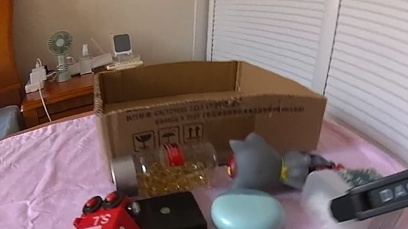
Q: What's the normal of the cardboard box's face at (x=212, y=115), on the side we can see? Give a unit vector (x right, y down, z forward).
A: (0.35, 0.31, -0.88)
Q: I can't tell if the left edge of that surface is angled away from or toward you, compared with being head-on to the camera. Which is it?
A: Toward.
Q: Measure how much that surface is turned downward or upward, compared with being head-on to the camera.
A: 20 degrees down.
